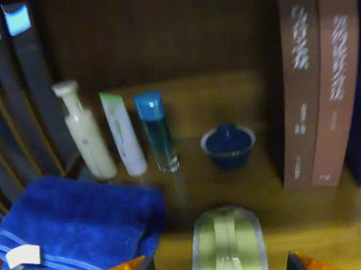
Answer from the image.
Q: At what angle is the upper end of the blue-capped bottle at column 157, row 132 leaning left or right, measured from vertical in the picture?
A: Left by 19 deg
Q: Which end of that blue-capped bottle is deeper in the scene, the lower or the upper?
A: The lower end
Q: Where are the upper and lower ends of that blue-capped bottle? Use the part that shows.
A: column 144, row 92 and column 171, row 173
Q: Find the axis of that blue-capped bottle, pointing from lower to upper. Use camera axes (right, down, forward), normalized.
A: [-0.20, -0.81, -0.55]
